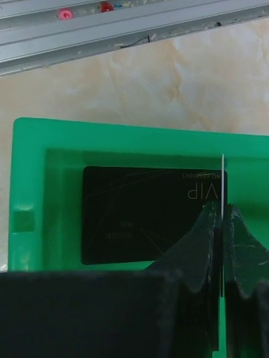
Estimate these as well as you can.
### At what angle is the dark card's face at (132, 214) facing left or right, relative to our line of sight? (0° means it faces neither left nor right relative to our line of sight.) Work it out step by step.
Normal (right, down, forward): [0.10, -0.02, -1.00]
Result: 5 deg right

